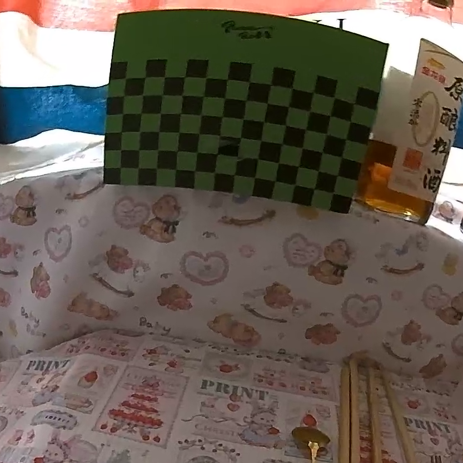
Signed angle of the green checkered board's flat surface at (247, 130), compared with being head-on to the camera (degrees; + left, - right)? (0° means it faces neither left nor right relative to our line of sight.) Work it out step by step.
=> Normal (right, down, forward): [-0.08, 0.34, -0.94]
Result: 2
